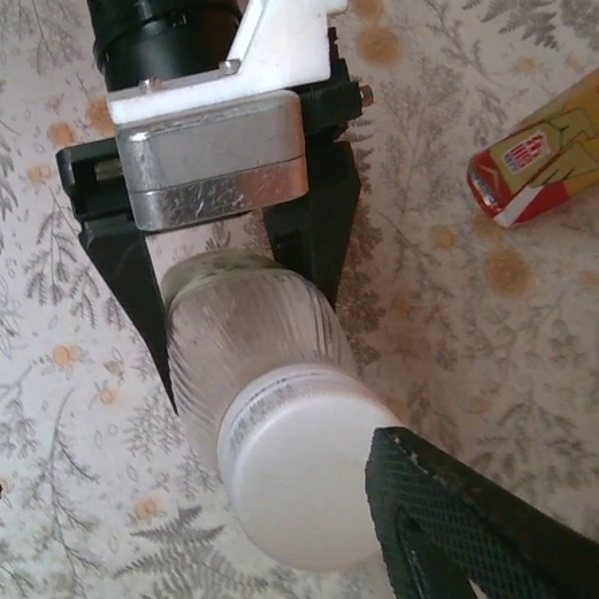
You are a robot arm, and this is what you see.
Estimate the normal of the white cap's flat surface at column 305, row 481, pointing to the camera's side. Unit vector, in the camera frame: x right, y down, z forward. x=0.28, y=0.19, z=-0.94
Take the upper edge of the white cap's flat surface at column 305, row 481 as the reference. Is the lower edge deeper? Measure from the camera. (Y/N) Y
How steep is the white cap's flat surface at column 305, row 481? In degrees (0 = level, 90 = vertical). 23°
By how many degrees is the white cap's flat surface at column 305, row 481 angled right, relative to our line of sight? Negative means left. 18
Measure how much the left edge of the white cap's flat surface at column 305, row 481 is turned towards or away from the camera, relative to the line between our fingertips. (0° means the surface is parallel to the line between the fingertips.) 4° towards
